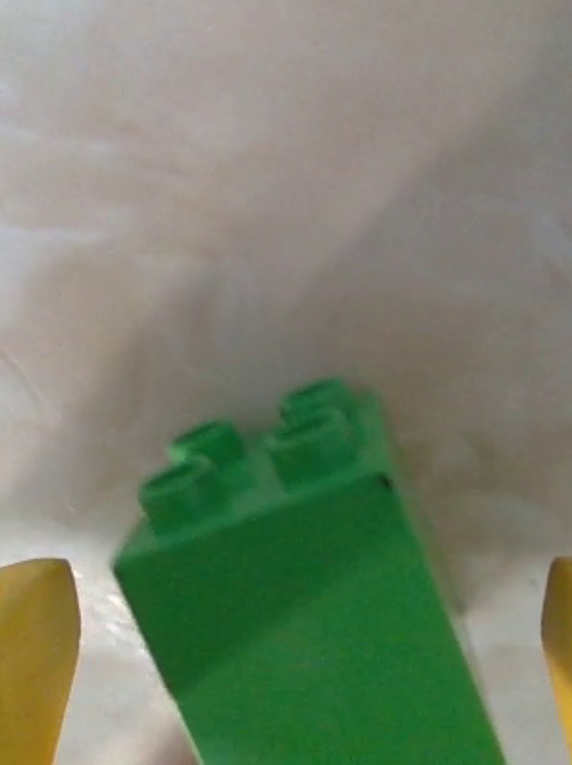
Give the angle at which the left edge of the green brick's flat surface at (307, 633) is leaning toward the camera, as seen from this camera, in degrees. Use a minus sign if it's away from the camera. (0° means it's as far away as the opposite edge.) -4
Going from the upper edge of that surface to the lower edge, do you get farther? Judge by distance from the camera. Yes.
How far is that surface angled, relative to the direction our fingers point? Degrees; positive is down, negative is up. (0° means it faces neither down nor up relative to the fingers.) -16
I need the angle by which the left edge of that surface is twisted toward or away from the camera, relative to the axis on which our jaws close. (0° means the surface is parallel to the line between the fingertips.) Away by 3°.
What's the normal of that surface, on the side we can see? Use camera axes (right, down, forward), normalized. (-0.08, 0.26, -0.96)
